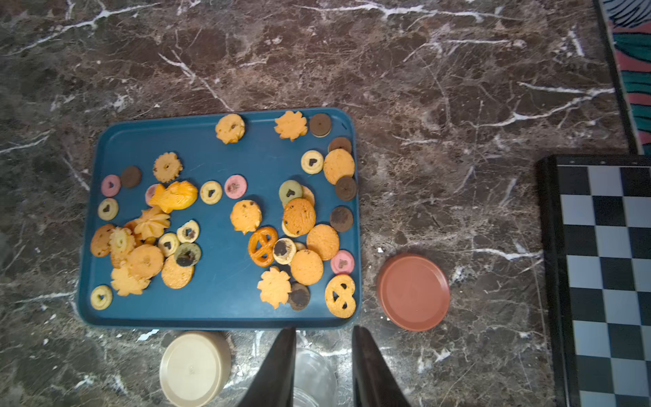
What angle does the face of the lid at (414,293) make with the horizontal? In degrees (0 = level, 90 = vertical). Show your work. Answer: Normal (right, down, forward): [-0.09, -0.19, -0.98]
Up: [-0.07, -0.18, -0.98]
Result: 2 degrees
